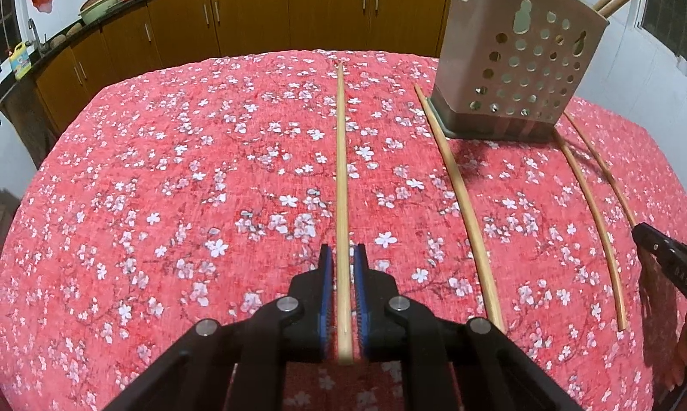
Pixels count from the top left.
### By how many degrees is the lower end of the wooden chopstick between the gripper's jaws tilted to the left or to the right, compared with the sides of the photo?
Right by 1°

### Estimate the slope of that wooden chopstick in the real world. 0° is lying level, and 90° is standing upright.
2°

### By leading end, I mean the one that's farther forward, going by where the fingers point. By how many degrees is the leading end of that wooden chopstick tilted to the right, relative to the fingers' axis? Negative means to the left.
-1

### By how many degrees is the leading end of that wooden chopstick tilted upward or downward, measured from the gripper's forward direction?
Up by 35°

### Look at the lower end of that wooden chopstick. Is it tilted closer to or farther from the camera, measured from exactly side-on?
Closer

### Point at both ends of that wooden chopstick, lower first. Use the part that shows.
(x=344, y=364) and (x=340, y=62)

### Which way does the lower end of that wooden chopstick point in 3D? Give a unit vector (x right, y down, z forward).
[0.01, 0.80, -0.60]

